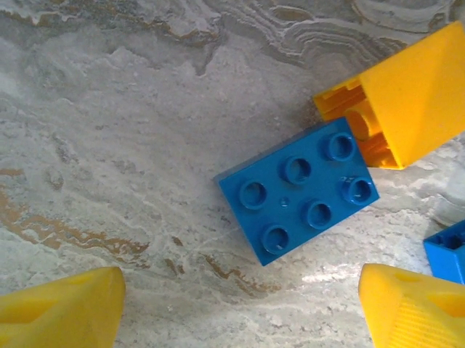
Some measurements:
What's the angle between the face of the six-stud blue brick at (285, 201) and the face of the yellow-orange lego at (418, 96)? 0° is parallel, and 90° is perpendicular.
1°
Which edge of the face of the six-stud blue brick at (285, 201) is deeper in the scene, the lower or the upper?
lower
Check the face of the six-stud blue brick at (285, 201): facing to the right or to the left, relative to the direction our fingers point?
right
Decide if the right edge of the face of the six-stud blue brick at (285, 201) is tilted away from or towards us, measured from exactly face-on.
away
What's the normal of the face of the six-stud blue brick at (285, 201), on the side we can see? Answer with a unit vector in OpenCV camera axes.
[0.15, 0.07, -0.99]
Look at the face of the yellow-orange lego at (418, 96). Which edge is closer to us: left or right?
left
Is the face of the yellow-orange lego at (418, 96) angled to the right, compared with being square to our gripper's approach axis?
yep
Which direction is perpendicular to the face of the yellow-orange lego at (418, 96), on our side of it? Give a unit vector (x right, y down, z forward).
[0.16, 0.05, -0.99]
